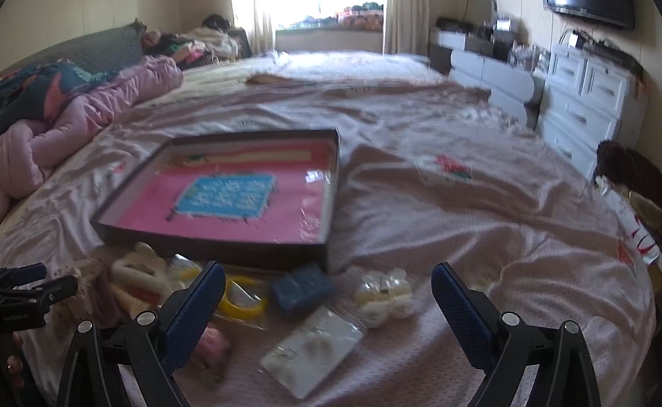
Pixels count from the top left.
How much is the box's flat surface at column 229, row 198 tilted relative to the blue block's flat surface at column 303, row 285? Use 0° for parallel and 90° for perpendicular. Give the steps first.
Normal (right, down, forward): x=-0.01, y=-0.77, z=-0.64
Other normal: x=-0.03, y=-0.74, z=-0.67
Result: 3 degrees
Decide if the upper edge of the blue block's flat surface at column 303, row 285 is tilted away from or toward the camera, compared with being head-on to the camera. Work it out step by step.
Normal (right, down, forward): x=-0.03, y=-0.74, z=-0.67
Result: away from the camera
